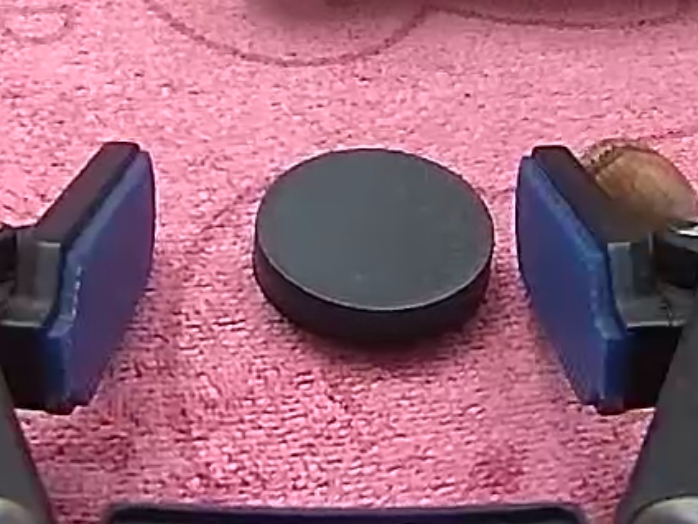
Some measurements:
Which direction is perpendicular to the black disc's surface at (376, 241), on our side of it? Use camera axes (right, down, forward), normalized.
x=0.04, y=-0.69, z=-0.72
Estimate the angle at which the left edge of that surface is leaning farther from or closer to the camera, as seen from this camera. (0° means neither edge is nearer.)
5 degrees closer
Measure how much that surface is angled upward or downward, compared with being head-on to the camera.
45 degrees up
